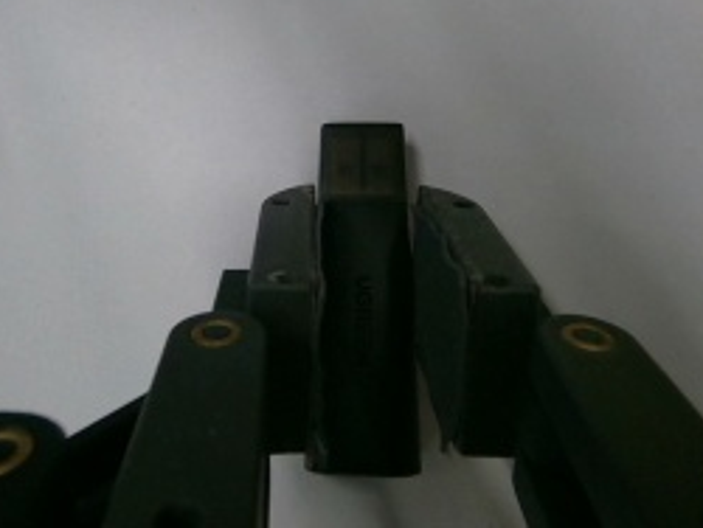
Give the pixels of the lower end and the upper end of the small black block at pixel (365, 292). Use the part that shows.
(367, 474) and (363, 124)
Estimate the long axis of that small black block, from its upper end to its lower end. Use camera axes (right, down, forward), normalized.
x=0.00, y=0.99, z=-0.16
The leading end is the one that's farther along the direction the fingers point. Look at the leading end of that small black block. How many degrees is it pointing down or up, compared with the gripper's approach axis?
up by 56°
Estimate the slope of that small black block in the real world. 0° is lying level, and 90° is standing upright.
3°
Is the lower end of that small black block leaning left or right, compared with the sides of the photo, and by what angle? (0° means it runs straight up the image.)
right by 1°
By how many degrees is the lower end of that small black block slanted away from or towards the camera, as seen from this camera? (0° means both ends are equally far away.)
towards by 7°
